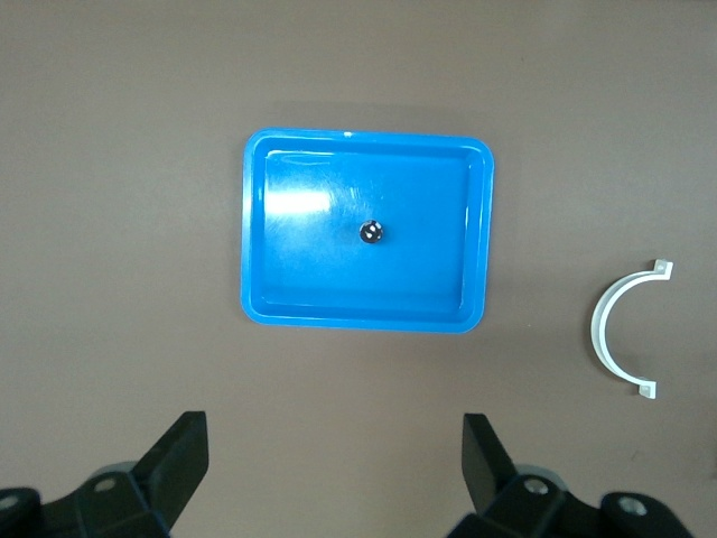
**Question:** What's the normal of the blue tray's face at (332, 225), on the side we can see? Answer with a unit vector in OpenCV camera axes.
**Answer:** x=0.00, y=0.09, z=-1.00

